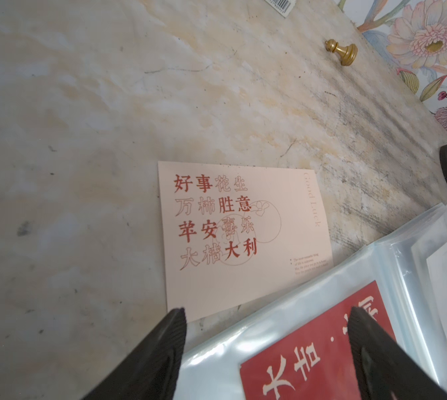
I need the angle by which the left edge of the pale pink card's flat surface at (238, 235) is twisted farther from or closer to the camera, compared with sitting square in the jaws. Closer by 33°
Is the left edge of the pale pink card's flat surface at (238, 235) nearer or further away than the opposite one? Nearer
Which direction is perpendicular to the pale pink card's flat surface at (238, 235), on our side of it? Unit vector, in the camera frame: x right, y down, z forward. x=0.38, y=-0.23, z=-0.90
